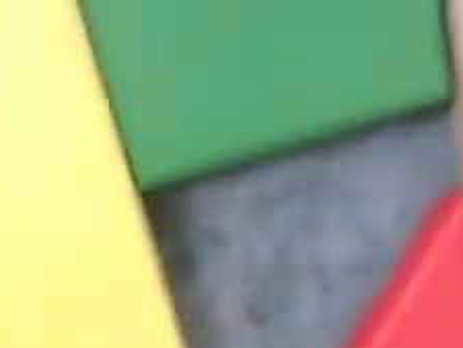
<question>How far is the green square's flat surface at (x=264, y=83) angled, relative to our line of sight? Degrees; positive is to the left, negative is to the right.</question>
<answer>-5</answer>
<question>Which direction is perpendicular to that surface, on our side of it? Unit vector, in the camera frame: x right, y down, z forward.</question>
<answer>x=0.05, y=0.13, z=-0.99</answer>
